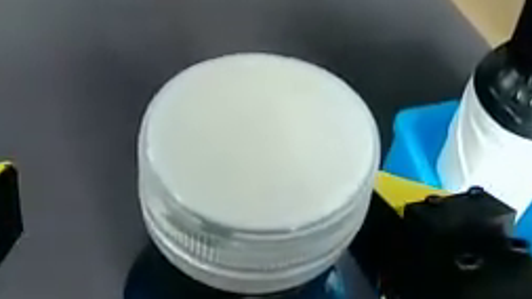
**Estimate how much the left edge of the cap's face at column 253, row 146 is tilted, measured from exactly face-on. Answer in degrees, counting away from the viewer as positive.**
-5

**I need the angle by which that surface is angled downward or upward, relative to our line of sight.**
35° upward

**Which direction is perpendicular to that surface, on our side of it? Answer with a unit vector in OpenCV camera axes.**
x=0.09, y=-0.57, z=-0.82

